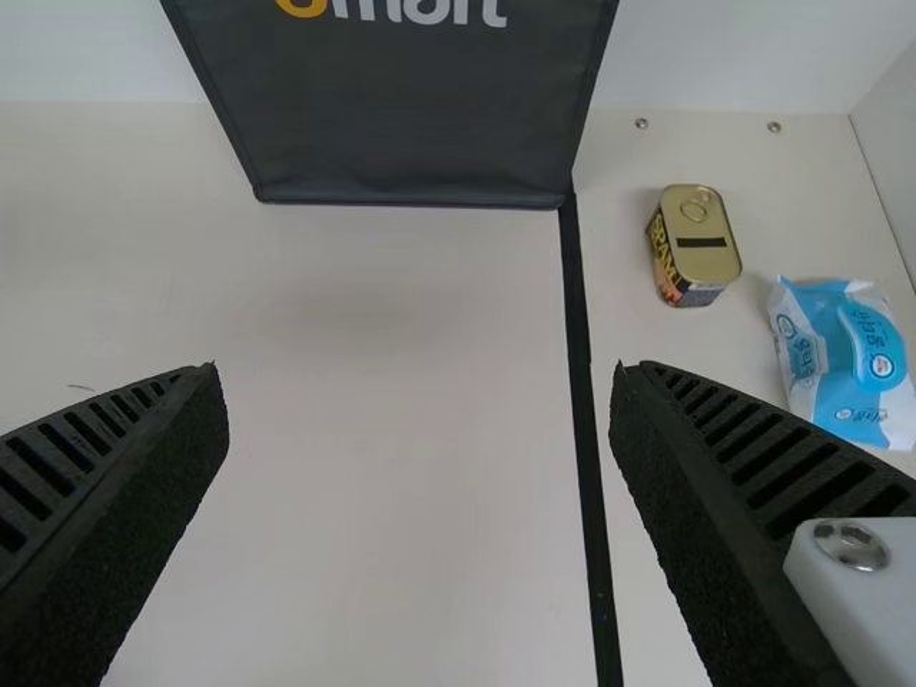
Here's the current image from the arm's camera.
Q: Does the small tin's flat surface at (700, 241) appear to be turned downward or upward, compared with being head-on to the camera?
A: Up.
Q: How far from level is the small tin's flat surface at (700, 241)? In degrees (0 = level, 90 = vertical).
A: 2°.
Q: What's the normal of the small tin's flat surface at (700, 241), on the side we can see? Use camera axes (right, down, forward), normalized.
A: x=-0.02, y=-0.42, z=-0.91
